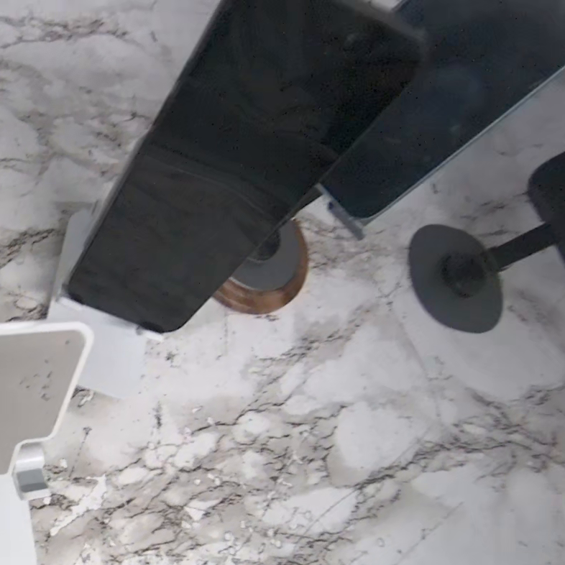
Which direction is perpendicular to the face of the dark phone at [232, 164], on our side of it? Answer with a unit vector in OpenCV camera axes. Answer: [0.14, 0.70, -0.70]
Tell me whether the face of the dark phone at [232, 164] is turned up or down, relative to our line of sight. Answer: down
